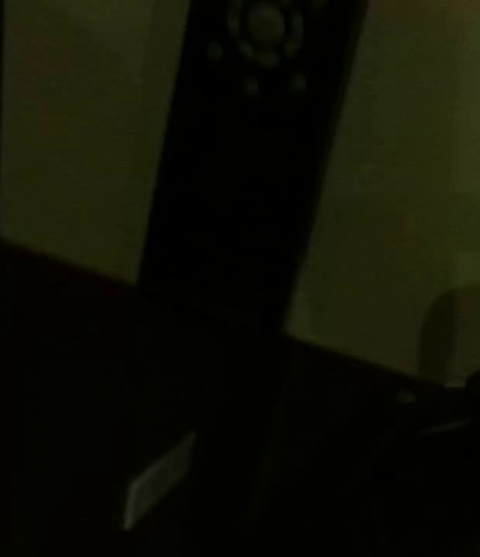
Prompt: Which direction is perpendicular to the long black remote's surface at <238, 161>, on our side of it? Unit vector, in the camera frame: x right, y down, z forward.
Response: [-0.45, 0.32, -0.83]

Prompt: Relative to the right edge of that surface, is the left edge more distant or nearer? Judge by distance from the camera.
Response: More distant.

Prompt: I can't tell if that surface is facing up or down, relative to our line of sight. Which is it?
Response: Down.

